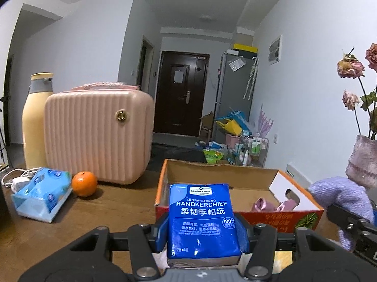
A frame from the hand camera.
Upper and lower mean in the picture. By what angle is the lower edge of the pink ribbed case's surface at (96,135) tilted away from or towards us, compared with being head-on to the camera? 12° away
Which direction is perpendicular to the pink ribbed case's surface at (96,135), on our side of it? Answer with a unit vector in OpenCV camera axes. [-0.02, 0.21, -0.98]
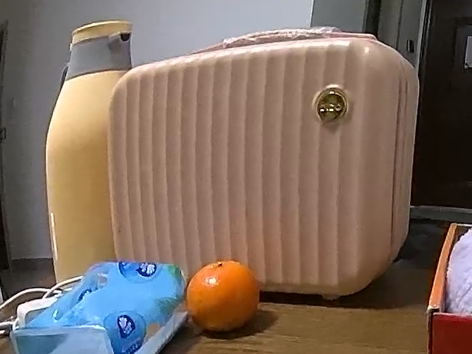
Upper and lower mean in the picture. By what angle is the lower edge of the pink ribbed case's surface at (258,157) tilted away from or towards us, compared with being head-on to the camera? 6° away
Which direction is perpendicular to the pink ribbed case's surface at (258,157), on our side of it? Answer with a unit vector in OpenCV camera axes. [-0.49, 0.13, -0.86]
